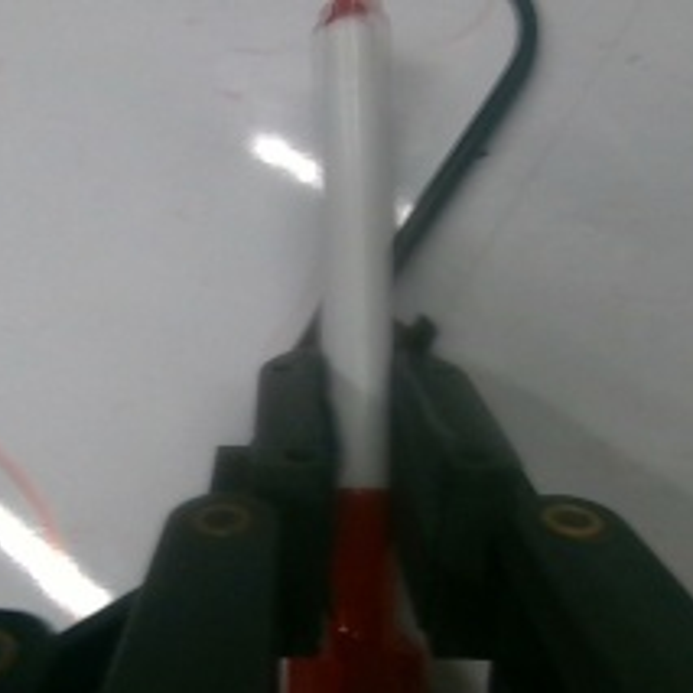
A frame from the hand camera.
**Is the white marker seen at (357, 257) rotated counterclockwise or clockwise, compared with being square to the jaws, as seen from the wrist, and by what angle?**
1 deg counterclockwise

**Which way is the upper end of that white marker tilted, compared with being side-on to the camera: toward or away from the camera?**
away from the camera

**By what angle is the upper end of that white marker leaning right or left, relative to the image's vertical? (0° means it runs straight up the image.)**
1 deg left

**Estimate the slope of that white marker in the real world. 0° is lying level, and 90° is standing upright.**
5 deg

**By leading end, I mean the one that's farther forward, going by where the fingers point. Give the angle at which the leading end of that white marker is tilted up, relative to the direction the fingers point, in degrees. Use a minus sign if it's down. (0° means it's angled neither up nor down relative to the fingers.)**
62

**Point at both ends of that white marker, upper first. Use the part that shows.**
(350, 0) and (363, 486)

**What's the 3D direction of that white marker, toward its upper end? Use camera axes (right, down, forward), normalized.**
[-0.02, -0.97, 0.23]

